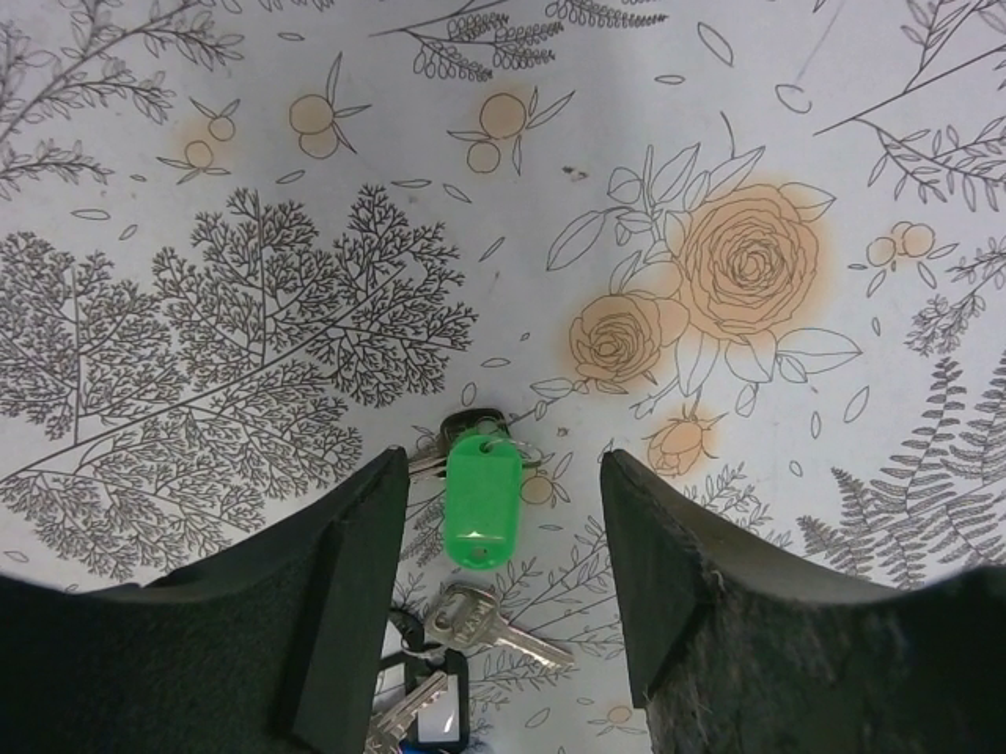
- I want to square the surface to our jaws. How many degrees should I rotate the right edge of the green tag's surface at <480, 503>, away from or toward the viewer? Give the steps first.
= Normal (right, down, forward): [0.00, 0.20, -0.98]
Line between the fingertips: [1.00, 0.00, -0.02]
Result: Turn it toward the viewer by 1 degree
